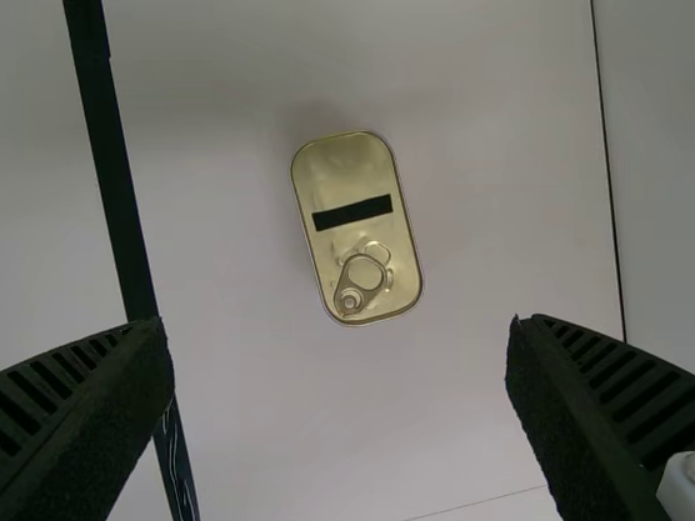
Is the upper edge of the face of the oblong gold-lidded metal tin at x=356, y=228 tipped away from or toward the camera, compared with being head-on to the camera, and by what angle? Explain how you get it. Normal (right, down, forward): [0.08, 0.00, -1.00]
Result: 4 degrees away.
